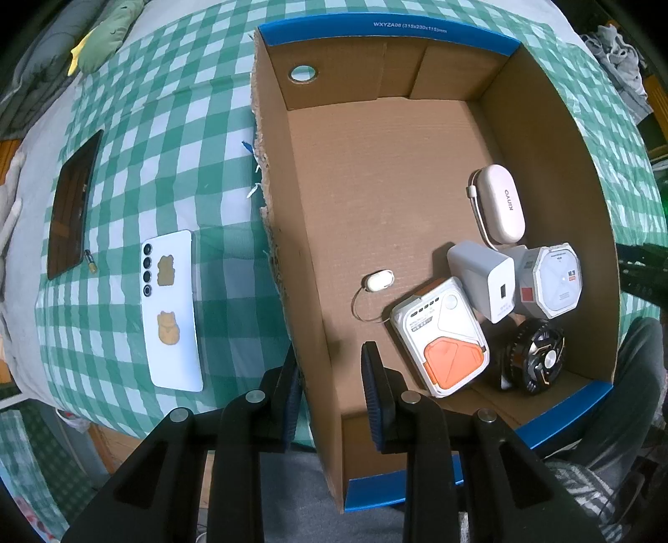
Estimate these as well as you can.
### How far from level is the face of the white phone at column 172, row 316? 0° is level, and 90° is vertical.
2 degrees

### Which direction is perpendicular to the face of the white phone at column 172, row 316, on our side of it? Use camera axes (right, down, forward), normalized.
x=-0.05, y=-0.09, z=-1.00

